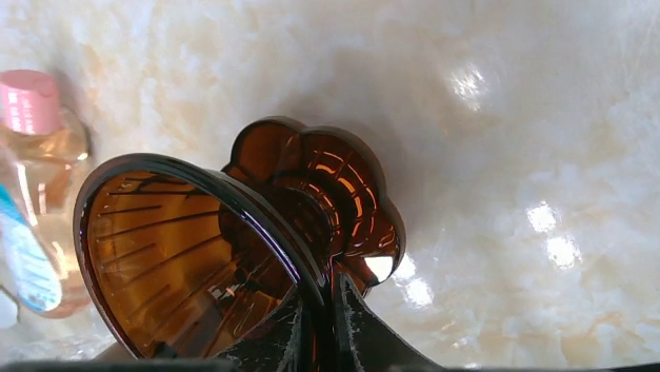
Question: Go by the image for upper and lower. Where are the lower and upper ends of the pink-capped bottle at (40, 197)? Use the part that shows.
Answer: (46, 319) and (35, 70)

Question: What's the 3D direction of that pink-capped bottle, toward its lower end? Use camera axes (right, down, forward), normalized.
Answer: [-0.27, 0.89, 0.36]

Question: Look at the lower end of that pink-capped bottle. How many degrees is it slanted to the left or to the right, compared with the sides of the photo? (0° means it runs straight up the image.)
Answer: right by 2°

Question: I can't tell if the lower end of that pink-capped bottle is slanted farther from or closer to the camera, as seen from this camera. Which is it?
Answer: farther

